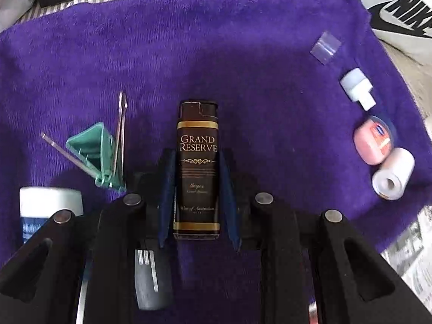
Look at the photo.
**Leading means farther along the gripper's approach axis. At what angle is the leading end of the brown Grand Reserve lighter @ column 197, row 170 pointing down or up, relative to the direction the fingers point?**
47 degrees up.

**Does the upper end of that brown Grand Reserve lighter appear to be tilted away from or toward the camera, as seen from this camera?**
Away from the camera.

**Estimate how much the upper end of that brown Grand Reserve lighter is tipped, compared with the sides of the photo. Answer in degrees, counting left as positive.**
-2

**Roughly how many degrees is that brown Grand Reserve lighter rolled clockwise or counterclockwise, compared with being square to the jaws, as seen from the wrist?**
3 degrees clockwise.

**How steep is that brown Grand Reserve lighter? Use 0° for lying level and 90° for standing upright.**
1 degree.

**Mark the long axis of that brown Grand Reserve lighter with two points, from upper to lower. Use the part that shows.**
column 200, row 100 and column 194, row 239

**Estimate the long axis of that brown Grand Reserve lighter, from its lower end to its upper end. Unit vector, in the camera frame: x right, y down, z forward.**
x=0.01, y=-0.98, z=0.19

